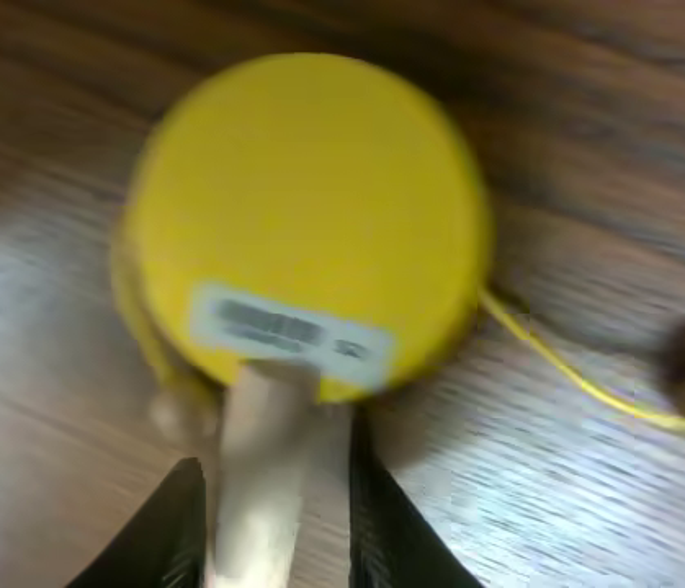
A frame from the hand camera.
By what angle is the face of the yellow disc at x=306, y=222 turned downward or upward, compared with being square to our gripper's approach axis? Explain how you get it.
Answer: Normal (right, down, forward): (-0.01, 0.28, -0.96)
Fingers: (-0.13, -0.42, 0.90)
Result: upward by 8°
